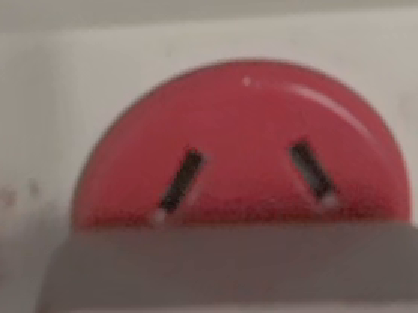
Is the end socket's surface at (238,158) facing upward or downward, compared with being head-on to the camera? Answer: downward
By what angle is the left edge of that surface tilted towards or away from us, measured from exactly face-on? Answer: 6° towards us
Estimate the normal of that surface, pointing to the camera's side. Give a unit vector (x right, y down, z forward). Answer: [0.07, 0.54, -0.84]
